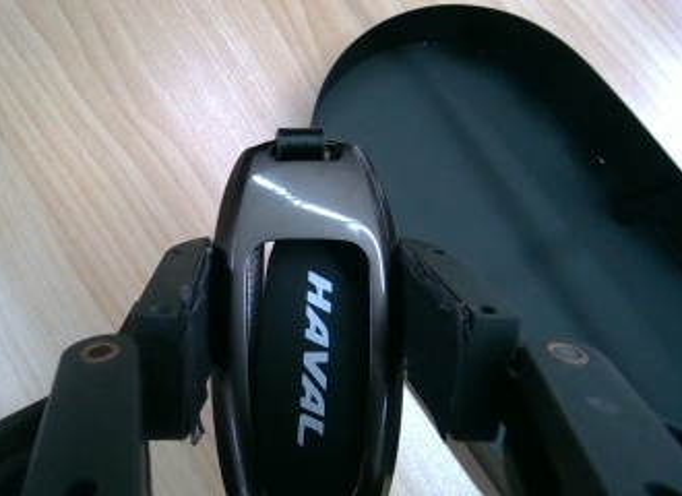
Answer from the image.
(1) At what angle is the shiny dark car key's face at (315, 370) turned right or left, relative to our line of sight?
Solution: 4 deg right
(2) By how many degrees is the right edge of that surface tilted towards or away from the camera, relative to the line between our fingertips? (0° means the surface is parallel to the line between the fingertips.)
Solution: 2 deg towards
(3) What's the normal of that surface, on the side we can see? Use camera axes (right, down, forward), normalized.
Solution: [0.13, -0.03, -0.99]
